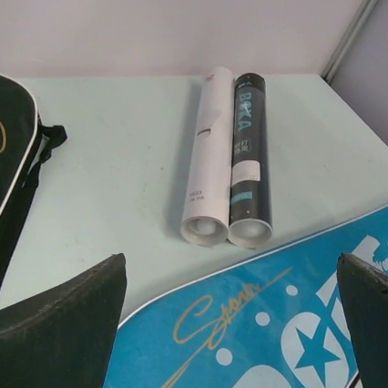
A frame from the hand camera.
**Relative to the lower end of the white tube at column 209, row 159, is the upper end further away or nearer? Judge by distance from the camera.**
further away

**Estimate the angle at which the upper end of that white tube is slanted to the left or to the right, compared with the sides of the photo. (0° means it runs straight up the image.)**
to the right by 4°

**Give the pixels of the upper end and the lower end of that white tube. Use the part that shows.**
column 217, row 67 and column 203, row 245

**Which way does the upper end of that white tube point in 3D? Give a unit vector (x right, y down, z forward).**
x=0.08, y=-0.74, z=0.67

